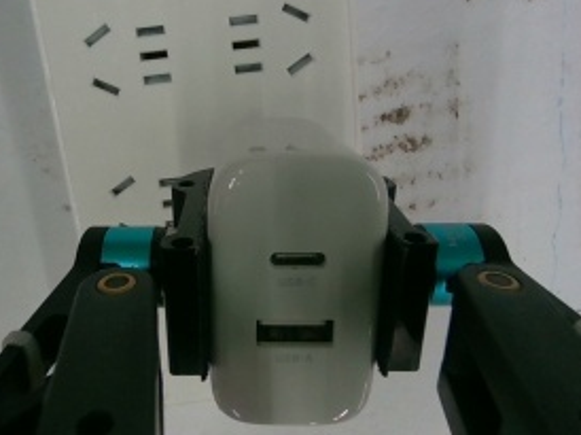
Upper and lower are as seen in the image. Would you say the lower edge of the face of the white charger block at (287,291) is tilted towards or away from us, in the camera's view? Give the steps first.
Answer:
Normal (right, down, forward): [0.12, 0.31, -0.94]
Result: Away.
